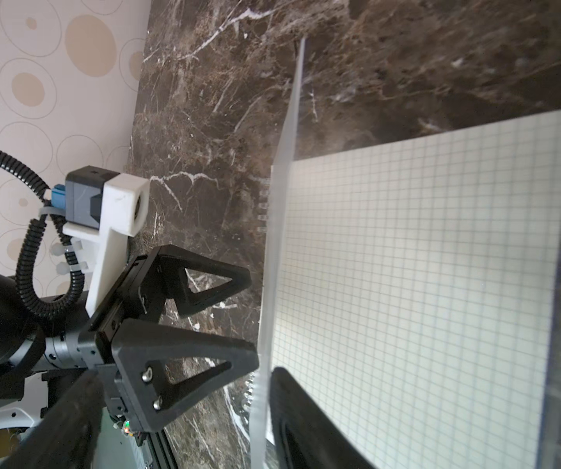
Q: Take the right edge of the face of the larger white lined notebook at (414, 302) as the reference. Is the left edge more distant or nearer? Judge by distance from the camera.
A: More distant.
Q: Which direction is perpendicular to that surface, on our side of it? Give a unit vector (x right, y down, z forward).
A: [-0.64, -0.06, -0.76]
